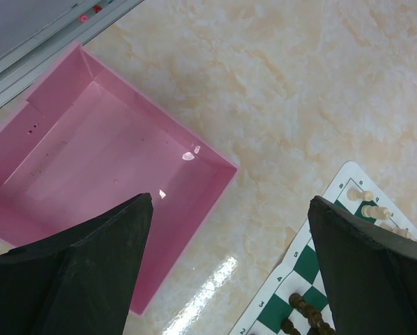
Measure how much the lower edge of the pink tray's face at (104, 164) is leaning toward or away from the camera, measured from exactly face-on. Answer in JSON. {"direction": "toward", "degrees": 2}
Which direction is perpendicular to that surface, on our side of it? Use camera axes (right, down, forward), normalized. x=0.25, y=-0.03, z=-0.97
